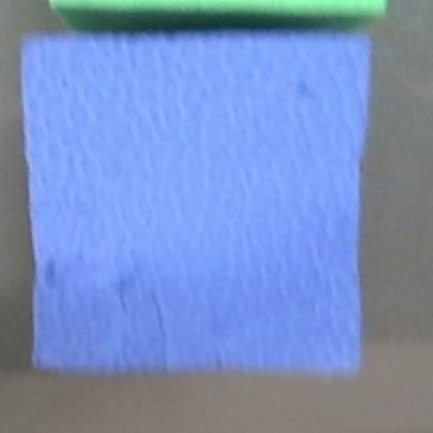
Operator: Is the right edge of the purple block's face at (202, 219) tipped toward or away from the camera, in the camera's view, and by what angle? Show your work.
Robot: Normal (right, down, forward): (-0.04, 0.07, -1.00)
Result: 3° toward
